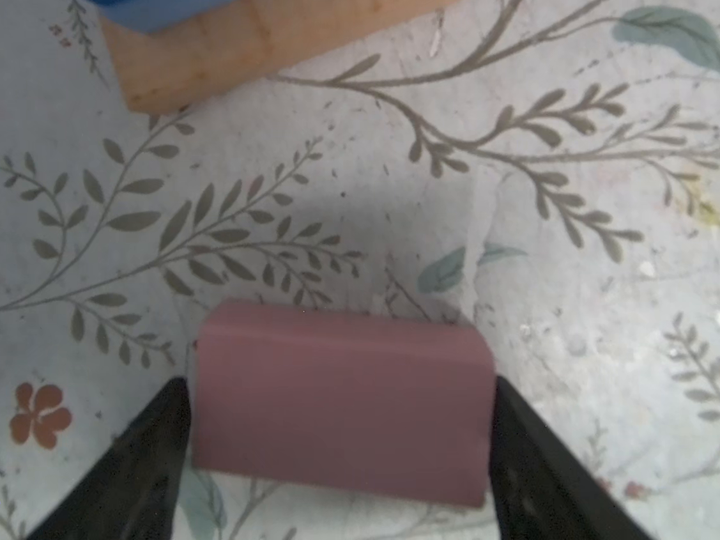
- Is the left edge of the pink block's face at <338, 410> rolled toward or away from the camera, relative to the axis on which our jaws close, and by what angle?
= away from the camera by 6 degrees
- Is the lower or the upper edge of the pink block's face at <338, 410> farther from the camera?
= the lower edge
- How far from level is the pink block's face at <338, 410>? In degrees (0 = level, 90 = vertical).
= 1 degree
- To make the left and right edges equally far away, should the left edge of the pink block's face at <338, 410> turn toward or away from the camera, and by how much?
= turn it toward the camera by 5 degrees
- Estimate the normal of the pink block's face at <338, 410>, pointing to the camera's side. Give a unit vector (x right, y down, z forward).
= x=-0.03, y=0.25, z=-0.97
